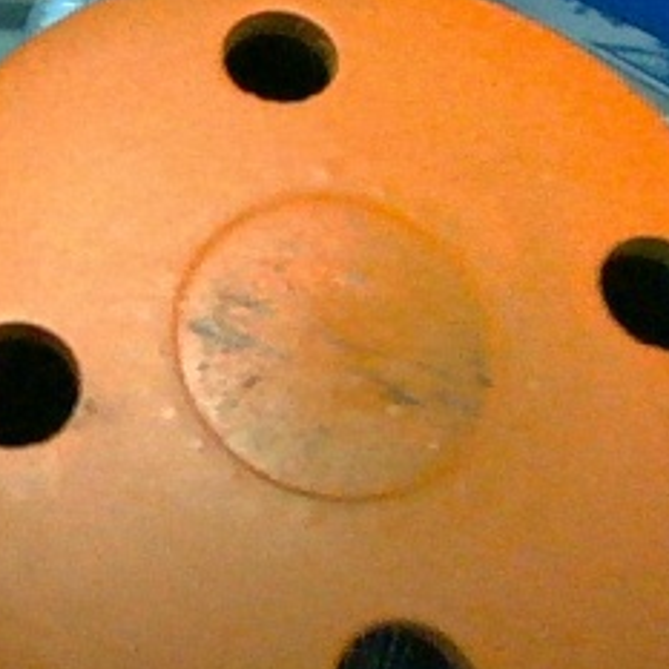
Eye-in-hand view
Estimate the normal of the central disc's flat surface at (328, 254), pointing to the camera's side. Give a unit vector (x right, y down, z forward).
x=0.15, y=-0.22, z=-0.96
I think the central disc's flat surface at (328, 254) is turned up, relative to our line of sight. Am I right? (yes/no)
Yes.
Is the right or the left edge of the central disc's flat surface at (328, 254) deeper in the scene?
The right edge.
